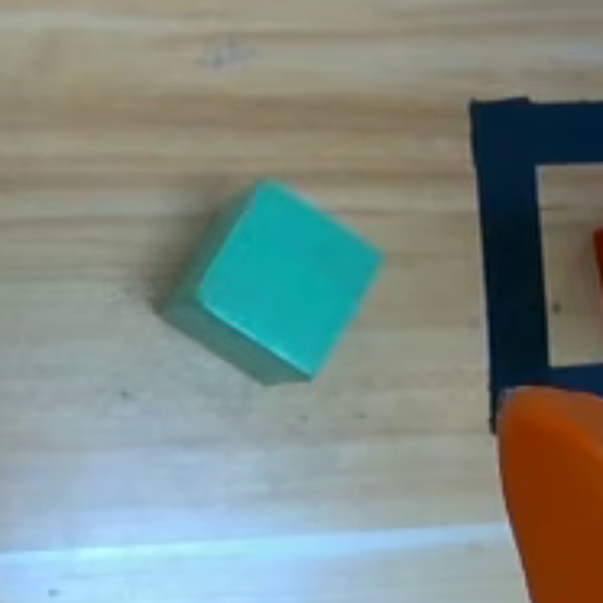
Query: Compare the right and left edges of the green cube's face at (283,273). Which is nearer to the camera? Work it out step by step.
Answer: Normal (right, down, forward): (0.31, -0.11, -0.94)
Result: Left.
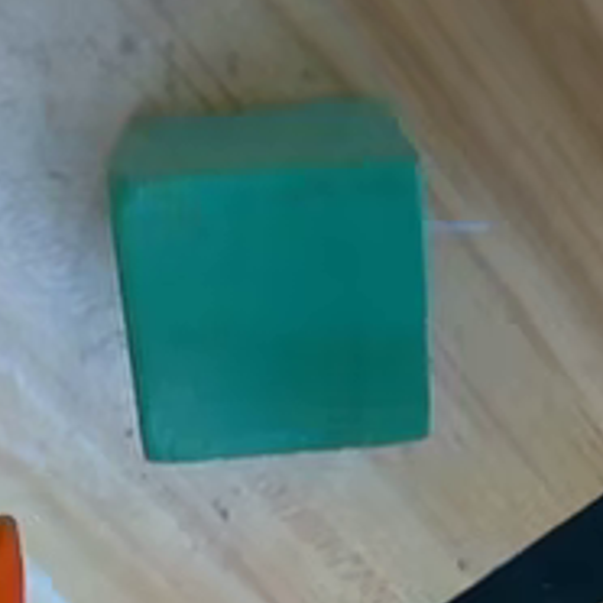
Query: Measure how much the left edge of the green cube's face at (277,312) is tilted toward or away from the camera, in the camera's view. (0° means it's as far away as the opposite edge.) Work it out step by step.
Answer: Normal (right, down, forward): (0.06, 0.31, -0.95)
Result: 2 degrees toward.
